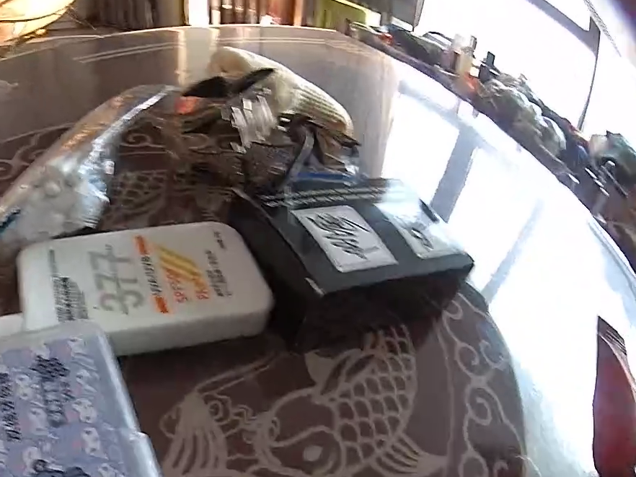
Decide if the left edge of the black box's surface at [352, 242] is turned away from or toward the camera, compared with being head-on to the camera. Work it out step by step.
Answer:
Normal (right, down, forward): x=0.36, y=-0.73, z=-0.59
Result: Toward
